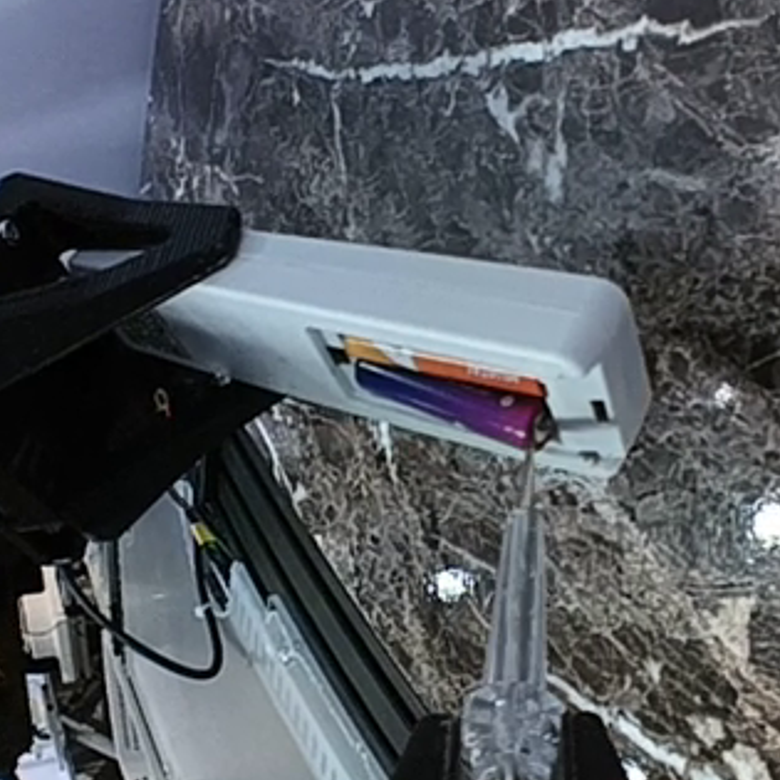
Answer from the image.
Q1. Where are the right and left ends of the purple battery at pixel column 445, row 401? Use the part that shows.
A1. column 537, row 428 and column 352, row 373

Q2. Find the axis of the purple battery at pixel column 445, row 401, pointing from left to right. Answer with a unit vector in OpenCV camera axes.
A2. [0.79, 0.24, -0.57]

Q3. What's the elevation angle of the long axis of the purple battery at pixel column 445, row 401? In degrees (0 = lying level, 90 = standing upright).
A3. 24 degrees.

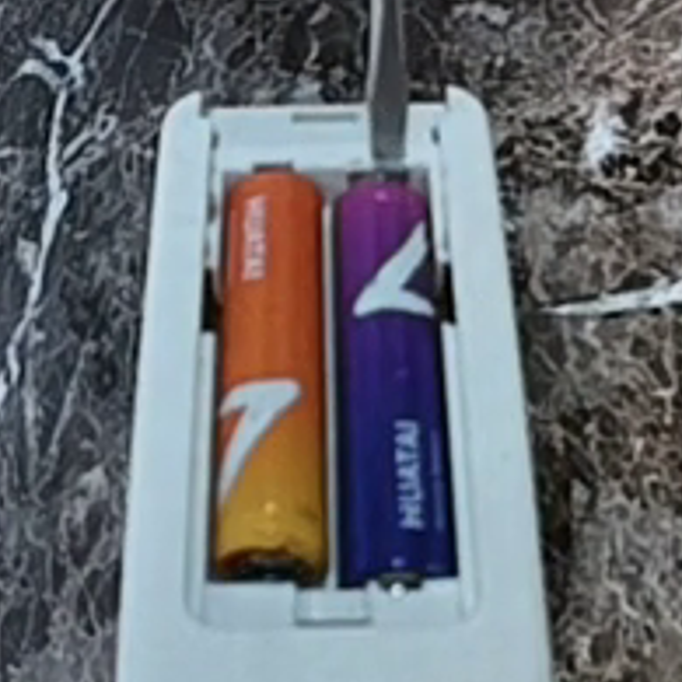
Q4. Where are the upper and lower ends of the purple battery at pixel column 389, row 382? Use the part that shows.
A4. column 380, row 179 and column 398, row 586

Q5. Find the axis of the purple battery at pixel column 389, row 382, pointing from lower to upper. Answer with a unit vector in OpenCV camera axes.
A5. [-0.02, -0.83, 0.55]

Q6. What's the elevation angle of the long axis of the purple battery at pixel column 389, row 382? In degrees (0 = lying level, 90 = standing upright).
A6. 13 degrees.

